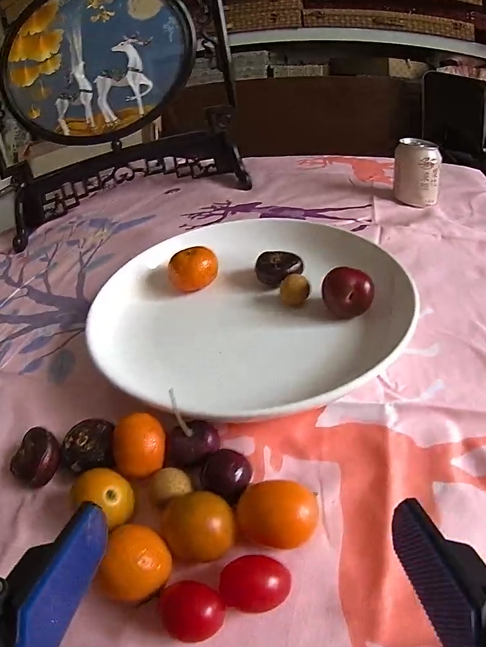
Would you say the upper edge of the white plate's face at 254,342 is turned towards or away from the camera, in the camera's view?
away
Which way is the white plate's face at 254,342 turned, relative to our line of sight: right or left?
left
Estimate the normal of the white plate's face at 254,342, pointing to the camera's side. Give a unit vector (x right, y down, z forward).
(-0.12, -0.77, -0.63)
